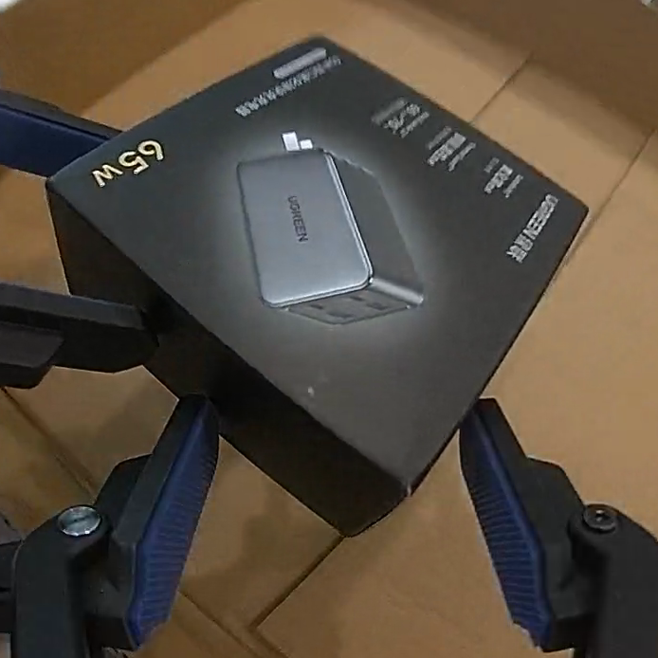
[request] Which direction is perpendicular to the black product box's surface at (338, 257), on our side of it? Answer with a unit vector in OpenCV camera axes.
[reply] x=0.17, y=-0.48, z=-0.86
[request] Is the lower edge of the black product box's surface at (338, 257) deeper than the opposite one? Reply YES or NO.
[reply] NO
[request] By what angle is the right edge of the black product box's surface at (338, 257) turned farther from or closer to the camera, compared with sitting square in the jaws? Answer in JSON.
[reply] {"direction": "farther", "degrees": 10}
